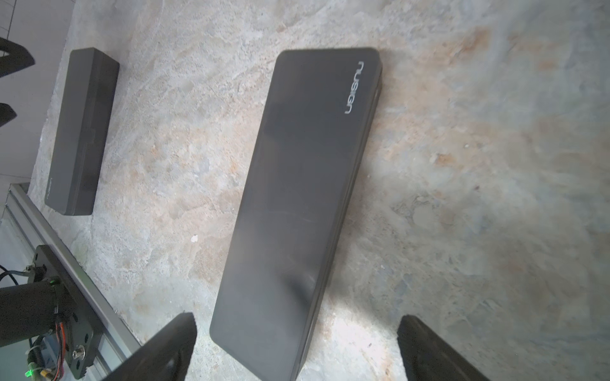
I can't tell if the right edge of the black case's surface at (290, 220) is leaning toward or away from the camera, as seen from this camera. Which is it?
toward the camera
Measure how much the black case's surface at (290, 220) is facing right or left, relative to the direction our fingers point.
28 degrees left
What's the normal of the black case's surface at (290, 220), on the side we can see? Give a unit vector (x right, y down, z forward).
(-0.39, -0.12, -0.91)
